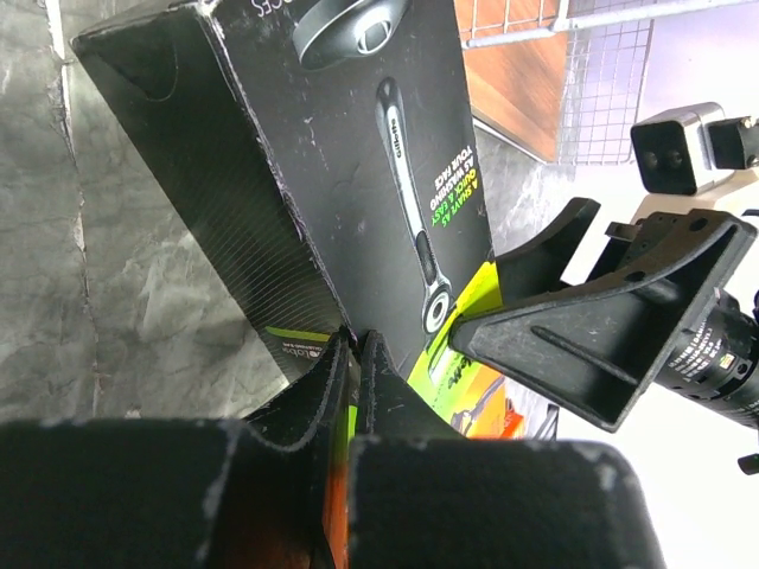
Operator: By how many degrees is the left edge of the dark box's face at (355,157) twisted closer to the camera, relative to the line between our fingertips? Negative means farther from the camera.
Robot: 52
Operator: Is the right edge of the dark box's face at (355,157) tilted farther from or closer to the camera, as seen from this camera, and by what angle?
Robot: farther from the camera by 49 degrees
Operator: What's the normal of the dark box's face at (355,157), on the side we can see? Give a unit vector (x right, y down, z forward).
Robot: [0.78, 0.23, -0.58]
